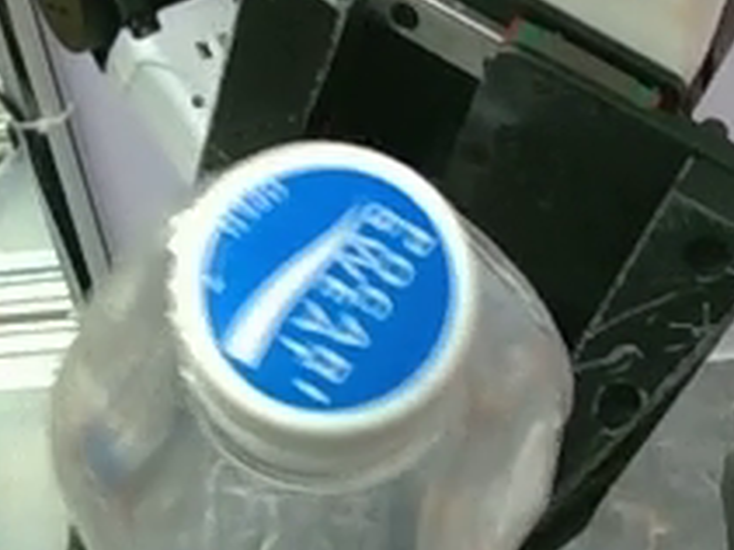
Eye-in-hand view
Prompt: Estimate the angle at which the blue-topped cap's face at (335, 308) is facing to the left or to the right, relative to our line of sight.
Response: To the left by 2°.

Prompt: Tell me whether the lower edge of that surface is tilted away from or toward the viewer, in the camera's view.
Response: Toward the viewer.

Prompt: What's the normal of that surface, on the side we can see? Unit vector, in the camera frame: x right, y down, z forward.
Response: [-0.01, -0.22, -0.98]

